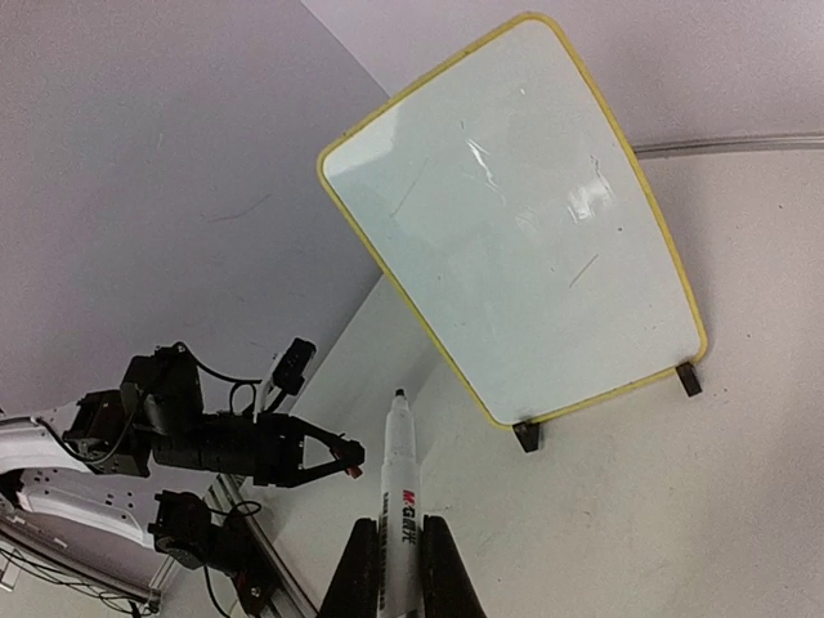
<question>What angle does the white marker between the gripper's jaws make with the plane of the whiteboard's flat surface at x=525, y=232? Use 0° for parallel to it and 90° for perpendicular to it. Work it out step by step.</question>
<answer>Ends: upper x=400, y=390; lower x=400, y=617
Axis, lower to upper (right, down, forward): (-0.02, -0.39, 0.92)
Other normal: (-0.24, 0.45, -0.86)
Result: 74 degrees</answer>
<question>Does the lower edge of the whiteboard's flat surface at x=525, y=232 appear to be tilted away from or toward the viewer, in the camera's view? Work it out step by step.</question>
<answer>Normal (right, down, forward): (-0.24, 0.45, -0.86)
Result: away</answer>
